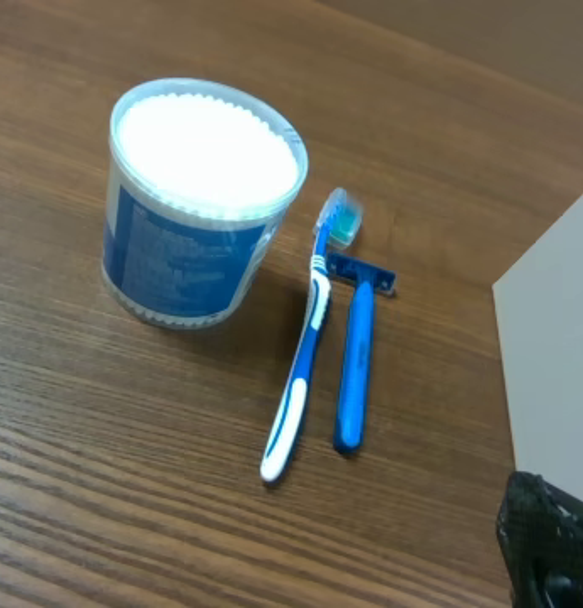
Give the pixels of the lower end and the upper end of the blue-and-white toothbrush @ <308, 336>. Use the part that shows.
<274, 484> and <341, 189>
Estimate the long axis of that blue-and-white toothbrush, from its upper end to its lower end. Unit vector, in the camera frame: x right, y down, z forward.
[-0.19, 0.73, -0.66]
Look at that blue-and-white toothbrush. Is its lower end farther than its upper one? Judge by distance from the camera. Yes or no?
No
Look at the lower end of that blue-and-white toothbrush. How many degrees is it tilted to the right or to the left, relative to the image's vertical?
Left by 13 degrees
